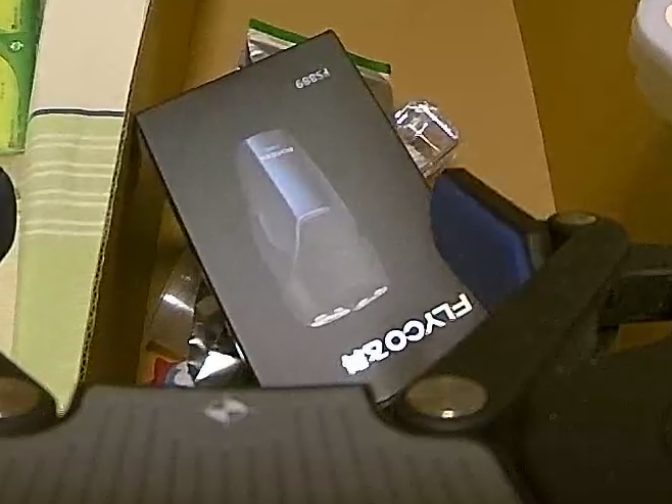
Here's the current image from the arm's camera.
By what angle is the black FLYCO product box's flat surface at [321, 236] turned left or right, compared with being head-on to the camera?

Left by 4 degrees

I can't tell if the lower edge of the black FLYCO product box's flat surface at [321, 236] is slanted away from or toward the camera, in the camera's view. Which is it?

Toward

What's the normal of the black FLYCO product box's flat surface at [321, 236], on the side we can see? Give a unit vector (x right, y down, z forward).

(-0.04, -0.40, -0.92)

